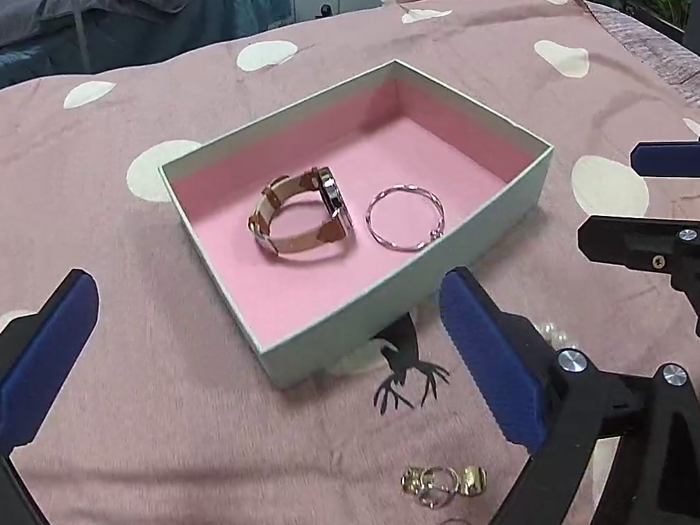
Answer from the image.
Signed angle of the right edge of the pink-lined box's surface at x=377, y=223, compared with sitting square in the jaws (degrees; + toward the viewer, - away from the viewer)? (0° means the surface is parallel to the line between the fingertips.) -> 11
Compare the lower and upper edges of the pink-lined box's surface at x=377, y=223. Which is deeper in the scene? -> The upper edge
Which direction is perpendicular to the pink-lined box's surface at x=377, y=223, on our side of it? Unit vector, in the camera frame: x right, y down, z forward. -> x=-0.03, y=-0.58, z=-0.82
